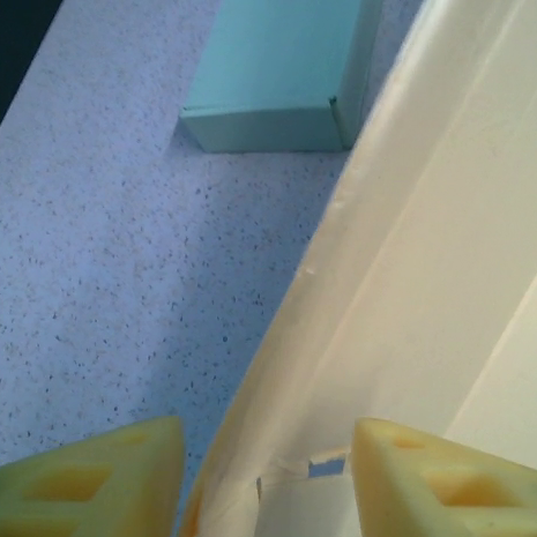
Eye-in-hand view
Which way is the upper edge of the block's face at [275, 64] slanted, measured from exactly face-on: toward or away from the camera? Away.
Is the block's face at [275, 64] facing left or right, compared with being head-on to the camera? Left.
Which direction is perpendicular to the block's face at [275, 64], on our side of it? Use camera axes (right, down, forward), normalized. (-0.33, -0.38, -0.86)
